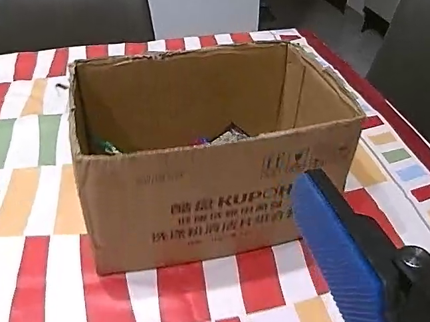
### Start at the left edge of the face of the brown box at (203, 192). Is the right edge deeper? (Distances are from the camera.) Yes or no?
Yes.

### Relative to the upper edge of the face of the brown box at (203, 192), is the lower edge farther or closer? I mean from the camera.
Farther.

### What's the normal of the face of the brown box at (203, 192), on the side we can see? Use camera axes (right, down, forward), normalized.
(0.27, 0.67, -0.69)

